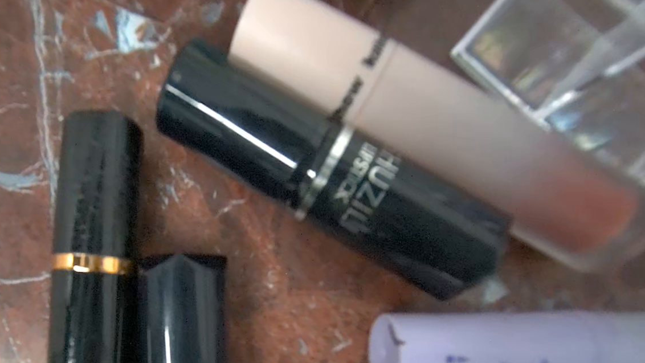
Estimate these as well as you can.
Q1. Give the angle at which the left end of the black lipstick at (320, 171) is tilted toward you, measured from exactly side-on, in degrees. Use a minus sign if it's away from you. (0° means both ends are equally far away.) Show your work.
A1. Ends: left (165, 79); right (492, 273)
Axis, right to left (right, down, forward): [-0.86, -0.51, -0.04]
Result: 2

